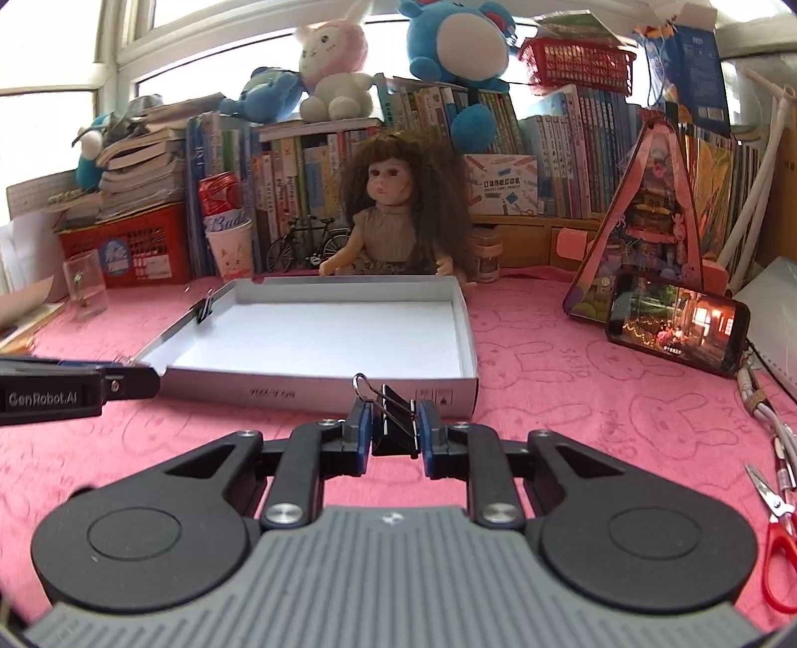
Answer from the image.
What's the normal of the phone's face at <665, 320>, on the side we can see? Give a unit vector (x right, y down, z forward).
x=-0.64, y=0.02, z=-0.77
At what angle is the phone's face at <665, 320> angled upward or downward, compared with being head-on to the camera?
Downward by 1°
